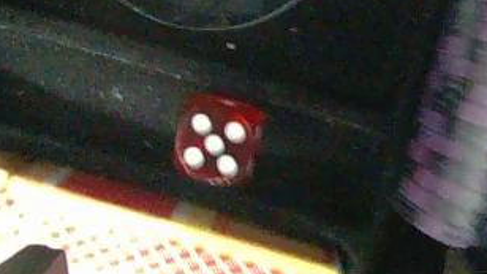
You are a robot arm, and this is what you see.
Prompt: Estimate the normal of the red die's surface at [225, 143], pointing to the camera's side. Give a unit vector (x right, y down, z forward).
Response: [-0.09, 0.09, -0.99]

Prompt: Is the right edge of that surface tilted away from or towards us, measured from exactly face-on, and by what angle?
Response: 7 degrees towards

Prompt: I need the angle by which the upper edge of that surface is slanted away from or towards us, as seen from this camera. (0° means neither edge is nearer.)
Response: 6 degrees towards

